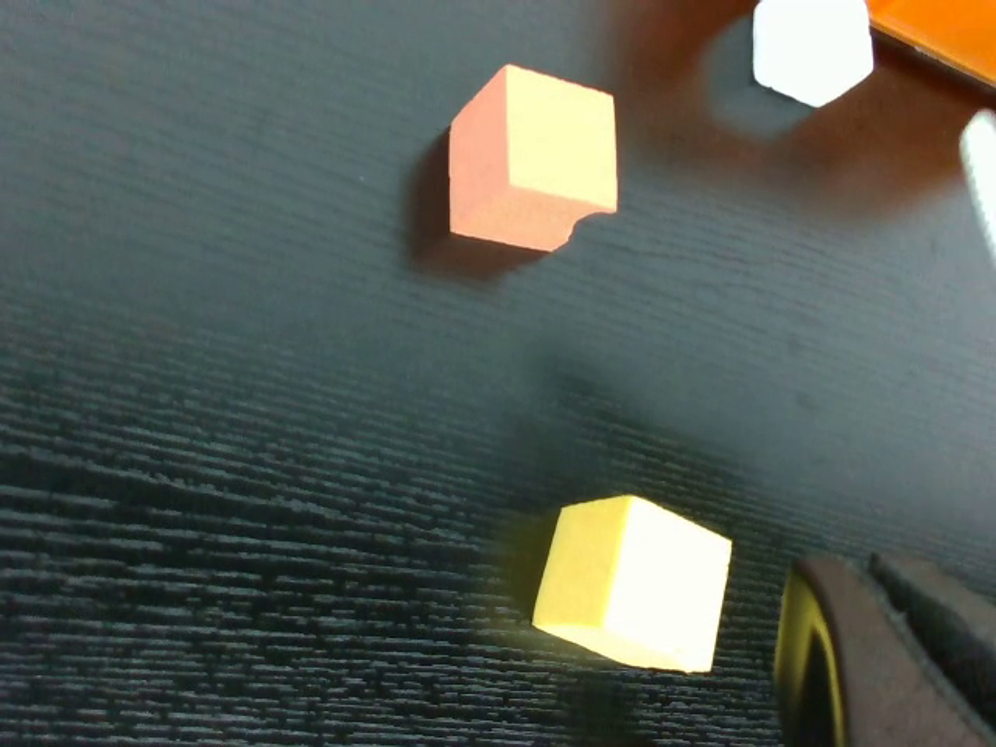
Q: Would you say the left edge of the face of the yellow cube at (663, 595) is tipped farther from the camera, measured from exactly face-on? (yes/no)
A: No.
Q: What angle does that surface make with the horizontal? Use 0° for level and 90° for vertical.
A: 1°.
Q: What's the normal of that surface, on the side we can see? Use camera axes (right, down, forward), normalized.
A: (0.47, -0.23, -0.85)
